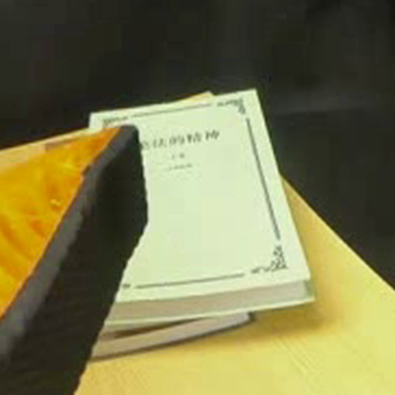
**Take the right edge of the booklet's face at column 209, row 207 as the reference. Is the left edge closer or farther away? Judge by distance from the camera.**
farther away

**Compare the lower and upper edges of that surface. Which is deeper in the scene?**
the upper edge

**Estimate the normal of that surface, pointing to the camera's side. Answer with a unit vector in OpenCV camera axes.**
x=-0.27, y=-0.60, z=-0.75

